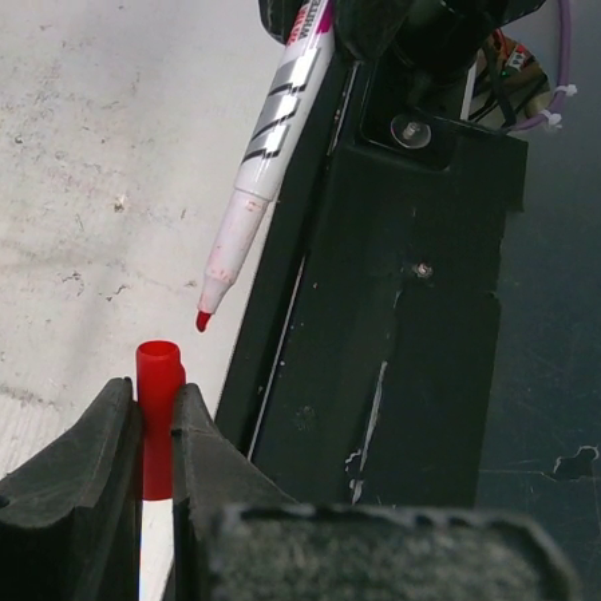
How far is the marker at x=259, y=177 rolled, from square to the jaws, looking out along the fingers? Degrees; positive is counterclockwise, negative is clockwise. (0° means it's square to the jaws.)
-25
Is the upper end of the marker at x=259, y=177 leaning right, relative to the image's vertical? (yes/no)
yes
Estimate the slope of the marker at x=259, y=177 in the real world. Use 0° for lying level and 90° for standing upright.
32 degrees
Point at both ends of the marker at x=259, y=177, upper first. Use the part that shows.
x=331, y=0 and x=196, y=329
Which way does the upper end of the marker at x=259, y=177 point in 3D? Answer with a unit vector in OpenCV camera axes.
[0.40, -0.91, -0.11]
